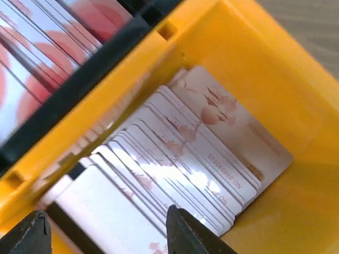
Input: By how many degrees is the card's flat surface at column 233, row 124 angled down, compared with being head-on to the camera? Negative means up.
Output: -1
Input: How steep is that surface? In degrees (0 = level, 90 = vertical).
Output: 4 deg
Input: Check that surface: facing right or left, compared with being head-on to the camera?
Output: Right
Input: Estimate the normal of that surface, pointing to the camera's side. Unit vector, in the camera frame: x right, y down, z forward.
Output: (0.17, -0.01, -0.98)
